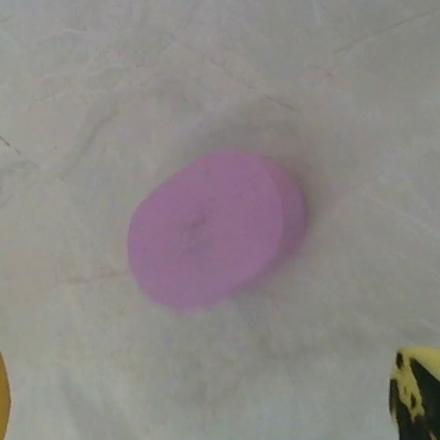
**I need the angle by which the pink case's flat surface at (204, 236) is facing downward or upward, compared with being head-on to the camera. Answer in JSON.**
{"direction": "down", "degrees": 6}

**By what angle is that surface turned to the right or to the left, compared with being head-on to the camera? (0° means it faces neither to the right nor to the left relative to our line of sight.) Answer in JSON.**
{"direction": "left", "degrees": 32}

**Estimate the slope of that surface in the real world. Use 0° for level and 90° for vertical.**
2 deg

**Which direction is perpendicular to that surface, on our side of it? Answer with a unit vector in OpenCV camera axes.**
(-0.51, 0.07, -0.86)

